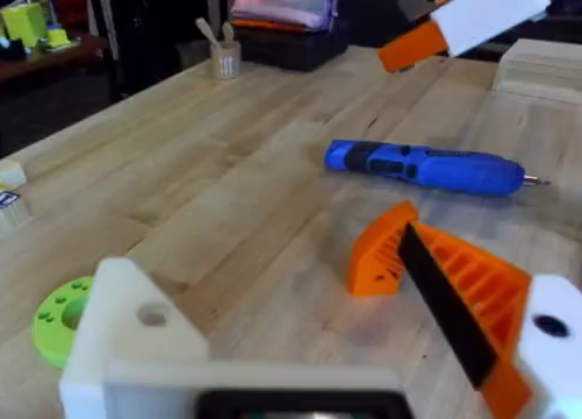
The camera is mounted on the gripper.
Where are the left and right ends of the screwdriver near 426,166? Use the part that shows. 326,149 and 549,186
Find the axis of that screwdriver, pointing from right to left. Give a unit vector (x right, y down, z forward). (-0.94, -0.23, 0.26)
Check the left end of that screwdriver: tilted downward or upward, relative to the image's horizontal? Upward
